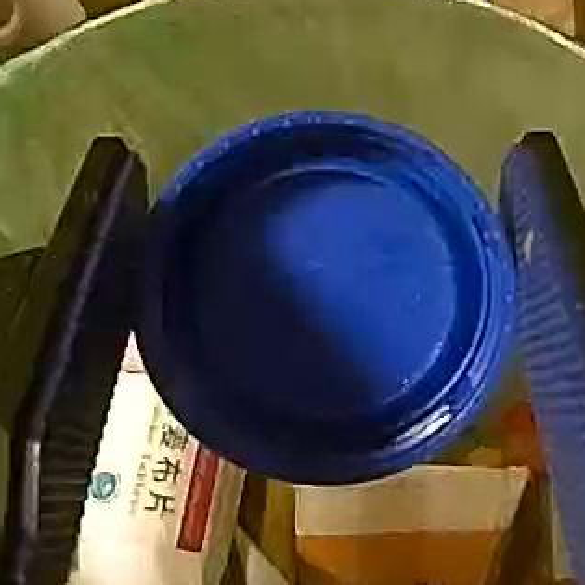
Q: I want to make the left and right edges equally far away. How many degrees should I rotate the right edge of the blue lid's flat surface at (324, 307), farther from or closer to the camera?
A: Turn it farther from the camera by 3°.
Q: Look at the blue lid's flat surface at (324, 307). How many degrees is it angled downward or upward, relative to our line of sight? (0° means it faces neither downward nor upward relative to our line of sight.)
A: Upward by 3°.
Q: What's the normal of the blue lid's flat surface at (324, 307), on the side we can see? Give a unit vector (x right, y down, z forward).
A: [-0.08, -0.06, -1.00]
